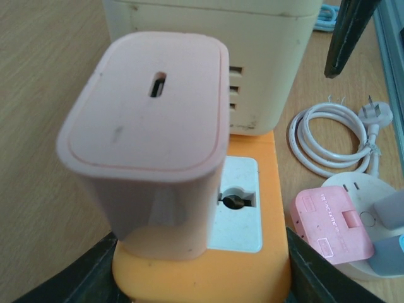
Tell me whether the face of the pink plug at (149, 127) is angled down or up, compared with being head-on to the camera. Up.
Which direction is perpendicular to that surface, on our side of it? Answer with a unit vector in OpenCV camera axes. (0.02, -0.57, -0.82)
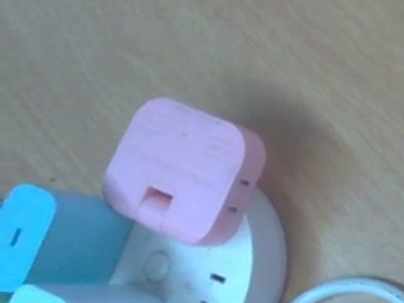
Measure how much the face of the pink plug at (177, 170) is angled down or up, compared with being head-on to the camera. Up by 14 deg.
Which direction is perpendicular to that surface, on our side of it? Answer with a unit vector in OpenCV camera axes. (-0.60, -0.21, -0.77)
